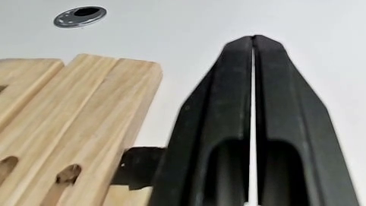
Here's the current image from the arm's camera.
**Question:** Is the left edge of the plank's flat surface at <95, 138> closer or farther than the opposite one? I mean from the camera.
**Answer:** farther

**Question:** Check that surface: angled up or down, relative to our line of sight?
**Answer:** up

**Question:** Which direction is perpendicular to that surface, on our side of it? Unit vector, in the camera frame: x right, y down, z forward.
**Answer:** x=-0.09, y=-0.67, z=-0.74

